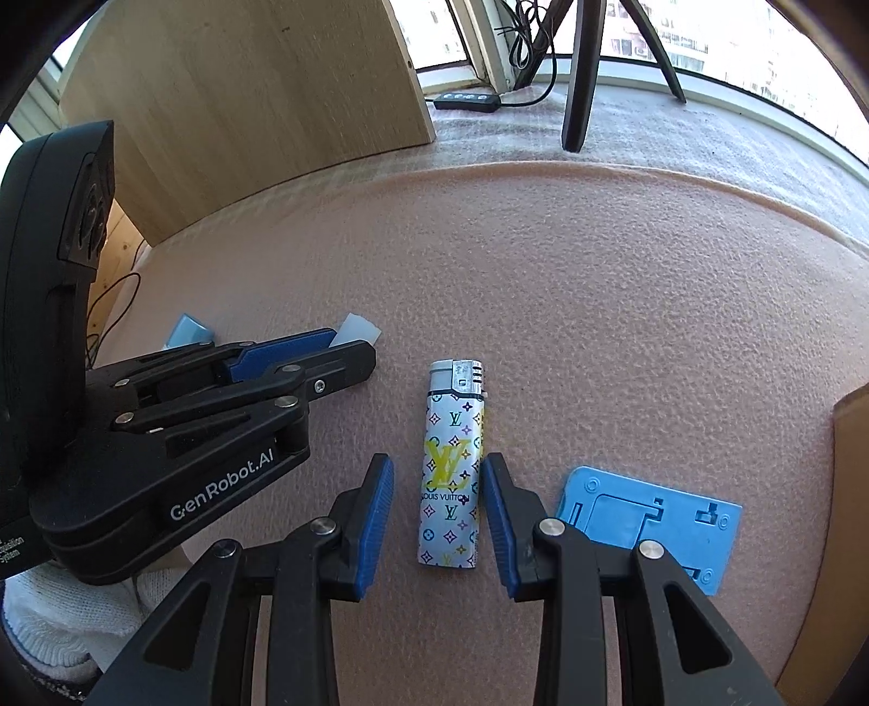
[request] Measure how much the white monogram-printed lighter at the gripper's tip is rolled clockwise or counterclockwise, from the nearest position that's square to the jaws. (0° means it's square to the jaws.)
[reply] Clockwise by 3 degrees.
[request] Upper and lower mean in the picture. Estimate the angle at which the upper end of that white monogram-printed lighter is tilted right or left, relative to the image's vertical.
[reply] Right by 2 degrees.
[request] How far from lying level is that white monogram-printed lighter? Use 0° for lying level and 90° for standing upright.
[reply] 3 degrees.
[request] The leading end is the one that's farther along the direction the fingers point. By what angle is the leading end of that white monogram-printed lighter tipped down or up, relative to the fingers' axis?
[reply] Up by 57 degrees.
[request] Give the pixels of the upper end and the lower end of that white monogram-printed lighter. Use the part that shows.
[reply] (453, 359) and (445, 567)
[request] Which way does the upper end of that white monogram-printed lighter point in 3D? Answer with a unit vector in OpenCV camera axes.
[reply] (0.05, -0.93, 0.37)
